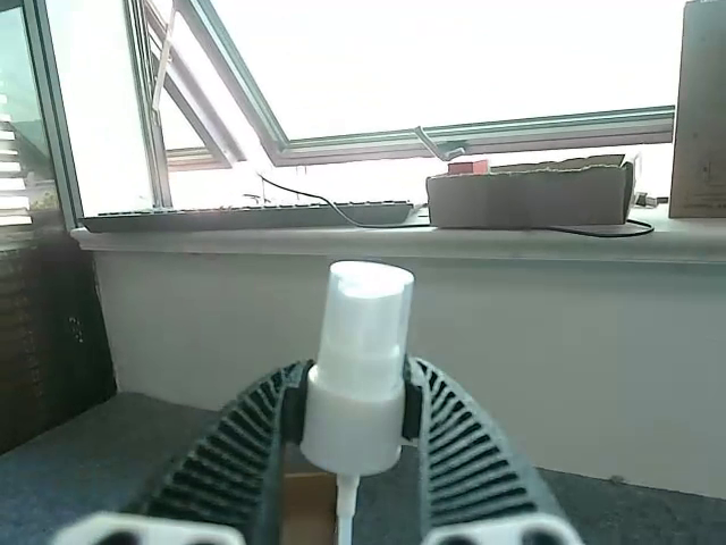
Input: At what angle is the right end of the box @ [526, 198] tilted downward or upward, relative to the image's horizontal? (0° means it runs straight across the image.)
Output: 2 deg up
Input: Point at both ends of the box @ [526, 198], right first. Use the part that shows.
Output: [637, 194] and [427, 202]
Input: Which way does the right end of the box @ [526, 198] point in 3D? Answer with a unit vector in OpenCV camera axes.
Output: [0.91, 0.02, -0.42]
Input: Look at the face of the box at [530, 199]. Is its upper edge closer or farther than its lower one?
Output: closer
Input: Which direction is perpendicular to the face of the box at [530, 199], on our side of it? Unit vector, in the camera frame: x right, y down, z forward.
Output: [-0.41, 0.29, -0.87]
